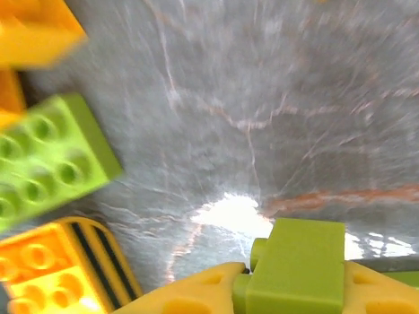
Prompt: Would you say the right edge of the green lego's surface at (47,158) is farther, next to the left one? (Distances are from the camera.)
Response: No.

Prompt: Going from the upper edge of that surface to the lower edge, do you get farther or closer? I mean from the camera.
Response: Farther.

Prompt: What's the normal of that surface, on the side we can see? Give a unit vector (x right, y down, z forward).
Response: x=-0.33, y=0.27, z=-0.90

